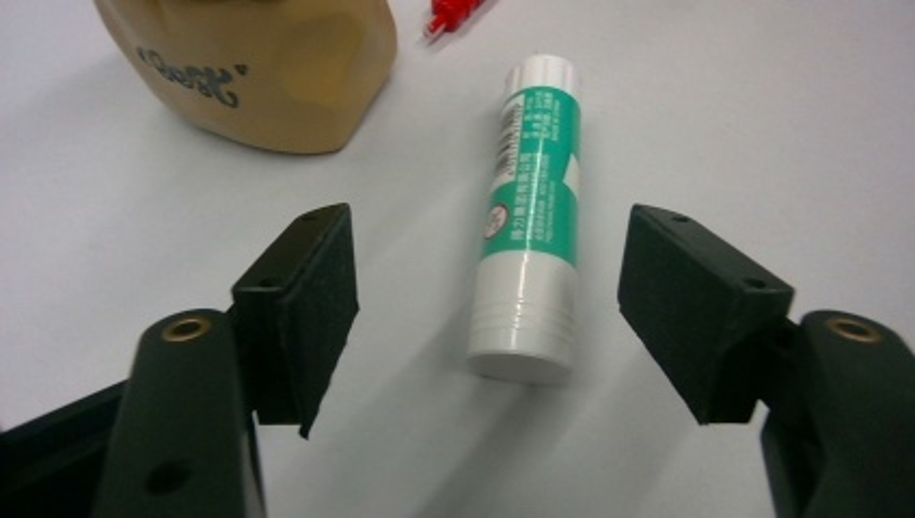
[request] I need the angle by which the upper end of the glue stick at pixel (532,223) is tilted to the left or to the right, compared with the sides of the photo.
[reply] 5 degrees to the right
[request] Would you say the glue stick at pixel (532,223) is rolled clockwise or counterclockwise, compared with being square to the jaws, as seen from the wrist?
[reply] clockwise
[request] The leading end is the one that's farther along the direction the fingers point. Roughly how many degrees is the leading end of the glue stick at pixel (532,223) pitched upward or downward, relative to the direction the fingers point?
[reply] 48 degrees upward
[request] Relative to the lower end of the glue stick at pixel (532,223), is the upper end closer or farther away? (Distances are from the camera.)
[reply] farther away
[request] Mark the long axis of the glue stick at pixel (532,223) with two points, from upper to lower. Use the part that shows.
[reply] (548,55) and (517,381)
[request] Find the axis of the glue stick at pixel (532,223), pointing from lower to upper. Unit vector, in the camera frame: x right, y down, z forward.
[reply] x=0.15, y=-0.90, z=0.41
